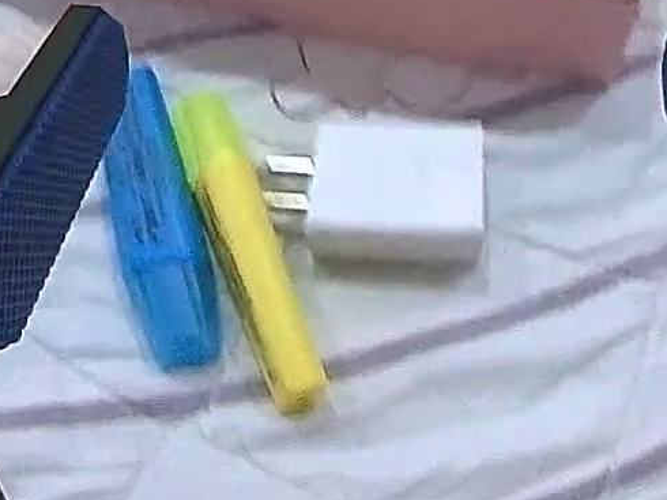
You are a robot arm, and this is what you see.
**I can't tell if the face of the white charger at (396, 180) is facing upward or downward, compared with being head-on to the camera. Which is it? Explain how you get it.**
Normal (right, down, forward): (-0.09, -0.39, -0.92)
Result: upward

